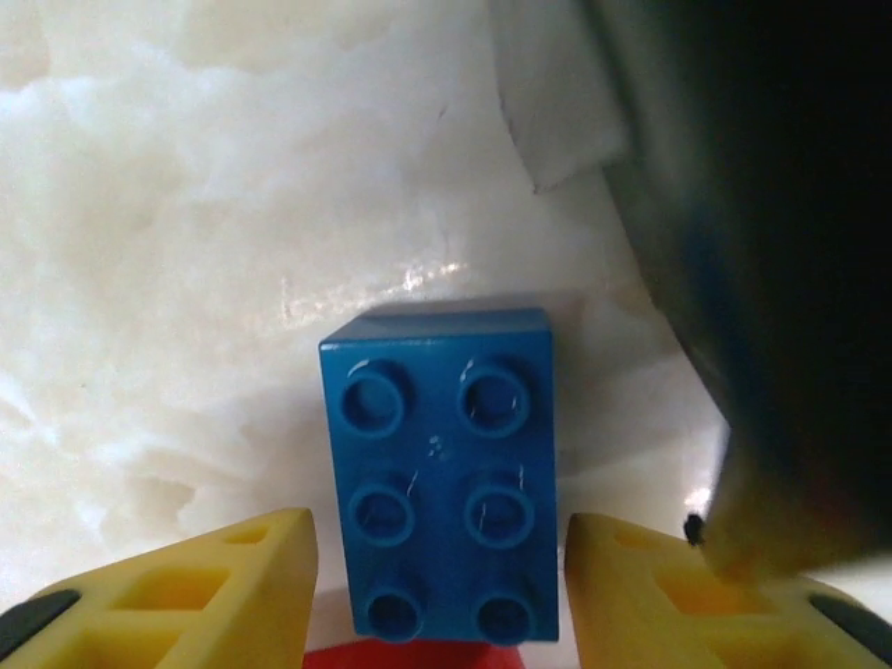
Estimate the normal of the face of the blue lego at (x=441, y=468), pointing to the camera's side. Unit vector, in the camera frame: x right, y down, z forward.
(-0.14, 0.20, -0.97)
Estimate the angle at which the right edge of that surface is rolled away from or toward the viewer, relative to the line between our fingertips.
9° toward
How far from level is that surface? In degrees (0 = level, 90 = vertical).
1°
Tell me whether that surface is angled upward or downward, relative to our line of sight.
down
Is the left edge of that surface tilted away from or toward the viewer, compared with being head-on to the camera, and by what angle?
9° away
